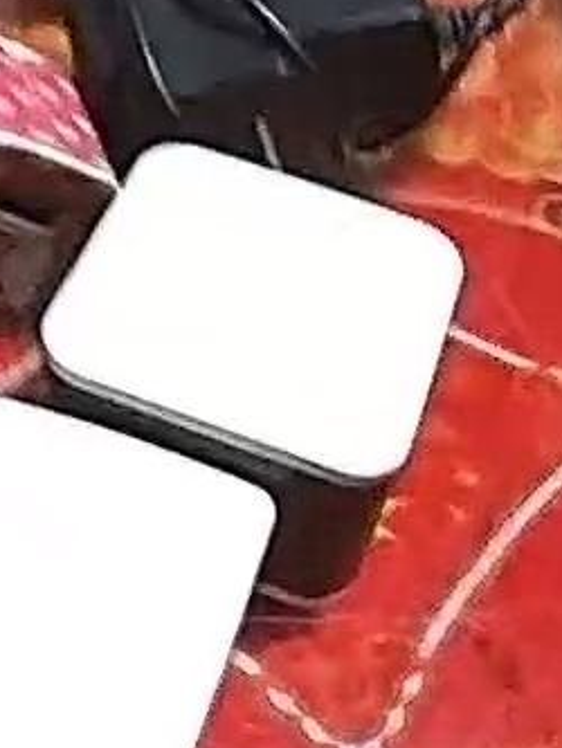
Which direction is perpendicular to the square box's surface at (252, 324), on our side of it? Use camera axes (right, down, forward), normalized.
x=0.20, y=-0.60, z=-0.77
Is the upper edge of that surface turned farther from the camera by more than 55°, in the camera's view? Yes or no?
No.
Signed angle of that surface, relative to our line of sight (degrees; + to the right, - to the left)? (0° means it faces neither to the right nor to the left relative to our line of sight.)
13
